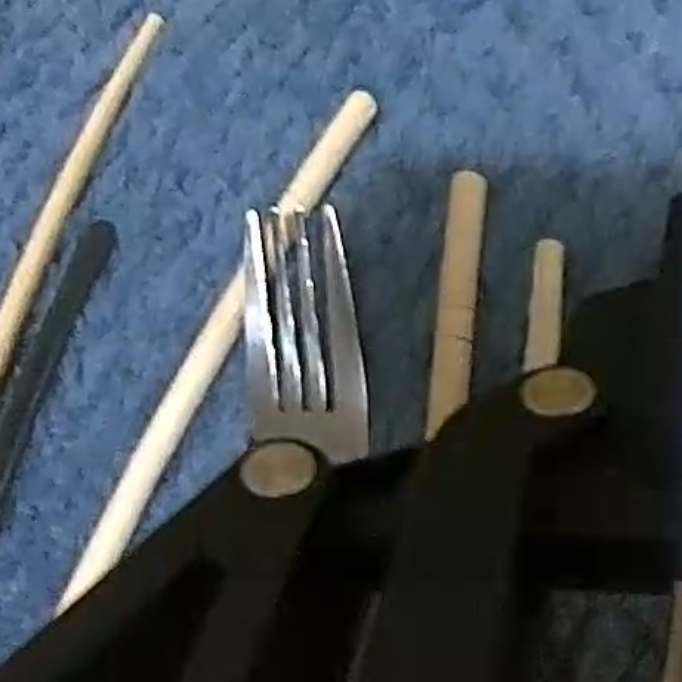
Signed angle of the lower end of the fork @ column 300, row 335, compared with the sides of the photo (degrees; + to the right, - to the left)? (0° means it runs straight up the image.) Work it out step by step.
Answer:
Ends: lower column 308, row 464; upper column 298, row 206
Result: 2
